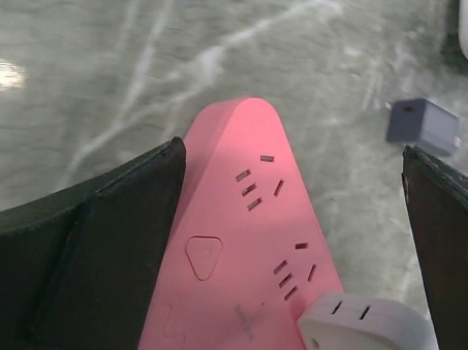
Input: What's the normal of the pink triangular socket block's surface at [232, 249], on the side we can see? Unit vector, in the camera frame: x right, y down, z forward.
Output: [0.58, -0.02, -0.82]
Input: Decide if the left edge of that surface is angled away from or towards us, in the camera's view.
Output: towards
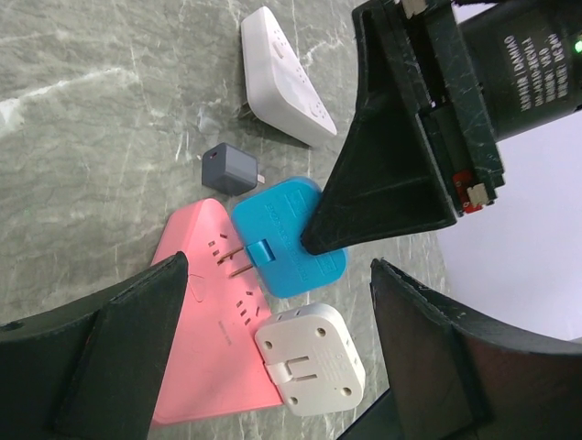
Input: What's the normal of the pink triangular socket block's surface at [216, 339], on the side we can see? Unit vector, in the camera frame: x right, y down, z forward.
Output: [0.84, -0.32, -0.43]
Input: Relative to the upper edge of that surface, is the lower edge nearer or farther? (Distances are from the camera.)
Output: nearer
